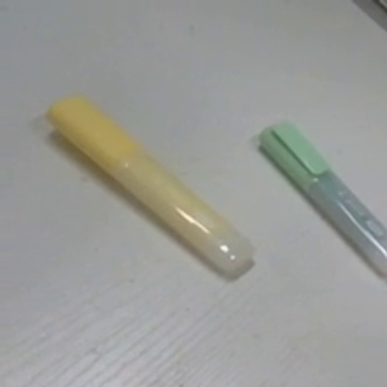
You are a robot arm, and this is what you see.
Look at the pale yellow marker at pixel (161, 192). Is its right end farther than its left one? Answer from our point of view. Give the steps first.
Ends: right (247, 269); left (58, 100)
Axis, left to right (right, down, forward): [0.67, 0.64, -0.36]
Result: no
